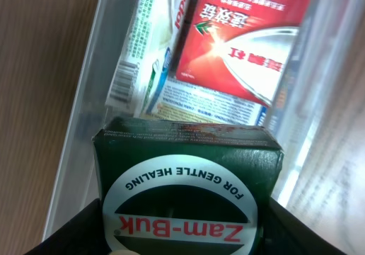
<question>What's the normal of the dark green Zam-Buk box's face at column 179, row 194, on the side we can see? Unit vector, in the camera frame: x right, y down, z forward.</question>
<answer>(0.00, 0.28, -0.96)</answer>
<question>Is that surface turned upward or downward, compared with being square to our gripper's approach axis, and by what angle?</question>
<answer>9 degrees upward</answer>
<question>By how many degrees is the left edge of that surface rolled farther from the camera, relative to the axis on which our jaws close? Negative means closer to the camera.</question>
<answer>1</answer>
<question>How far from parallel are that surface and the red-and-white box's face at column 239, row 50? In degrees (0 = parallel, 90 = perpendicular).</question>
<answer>7 degrees</answer>
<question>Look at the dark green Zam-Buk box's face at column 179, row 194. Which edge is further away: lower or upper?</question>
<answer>The lower edge</answer>
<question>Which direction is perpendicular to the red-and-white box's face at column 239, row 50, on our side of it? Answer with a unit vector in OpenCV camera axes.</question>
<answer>(-0.11, 0.23, -0.97)</answer>
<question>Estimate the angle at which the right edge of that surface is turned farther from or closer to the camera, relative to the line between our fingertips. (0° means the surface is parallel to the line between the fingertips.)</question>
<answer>8 degrees closer to the camera</answer>
